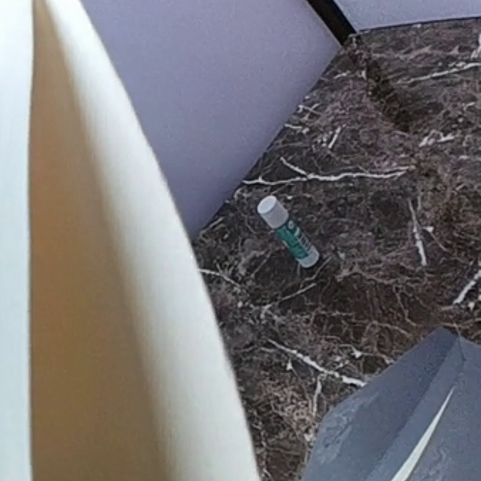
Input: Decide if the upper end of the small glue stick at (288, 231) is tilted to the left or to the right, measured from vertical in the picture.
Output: left
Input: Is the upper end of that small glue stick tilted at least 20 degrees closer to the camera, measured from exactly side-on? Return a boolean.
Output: true
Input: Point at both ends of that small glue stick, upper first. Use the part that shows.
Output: (262, 199) and (314, 264)
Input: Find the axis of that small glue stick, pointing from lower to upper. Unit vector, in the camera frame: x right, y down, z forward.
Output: (-0.58, -0.63, -0.52)
